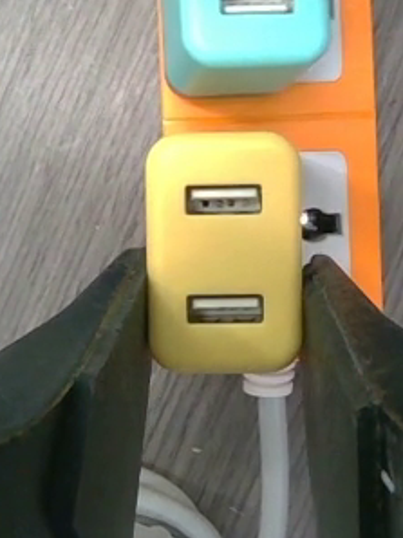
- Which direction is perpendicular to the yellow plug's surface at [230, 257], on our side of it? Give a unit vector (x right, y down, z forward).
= x=0.01, y=0.17, z=-0.99
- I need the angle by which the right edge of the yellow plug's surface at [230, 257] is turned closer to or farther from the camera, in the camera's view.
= Farther by 3°
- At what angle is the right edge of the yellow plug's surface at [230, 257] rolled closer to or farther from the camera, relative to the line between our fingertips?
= Farther by 3°
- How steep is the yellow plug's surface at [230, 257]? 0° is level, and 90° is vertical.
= 2°
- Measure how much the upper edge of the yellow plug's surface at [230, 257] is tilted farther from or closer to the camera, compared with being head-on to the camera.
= Closer by 9°
